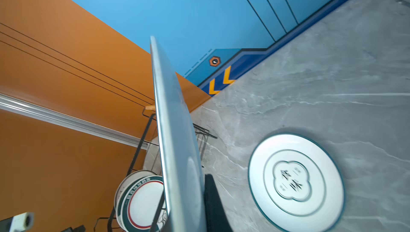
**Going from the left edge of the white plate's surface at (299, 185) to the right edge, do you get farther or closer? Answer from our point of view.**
closer

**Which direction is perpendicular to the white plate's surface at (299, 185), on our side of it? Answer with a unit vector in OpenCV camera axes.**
x=-0.73, y=-0.38, z=-0.57

